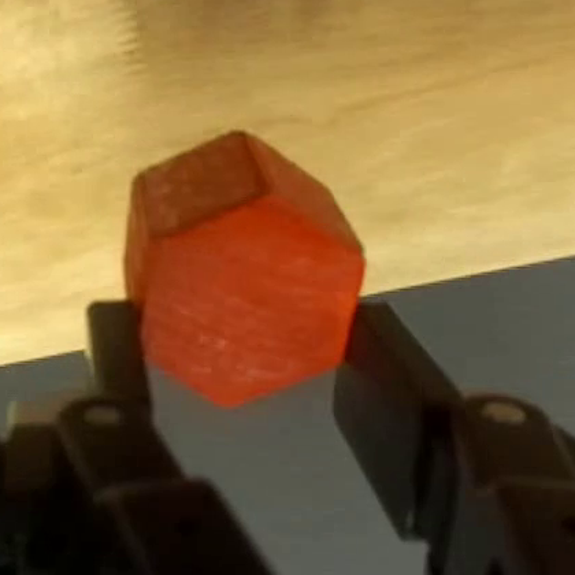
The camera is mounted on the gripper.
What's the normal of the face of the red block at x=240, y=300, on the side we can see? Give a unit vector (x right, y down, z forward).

(0.16, 0.50, -0.85)

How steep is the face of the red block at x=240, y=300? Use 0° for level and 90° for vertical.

13°

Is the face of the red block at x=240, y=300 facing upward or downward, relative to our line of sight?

Downward

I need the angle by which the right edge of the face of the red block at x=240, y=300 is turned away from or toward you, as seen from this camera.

Away from me by 8°

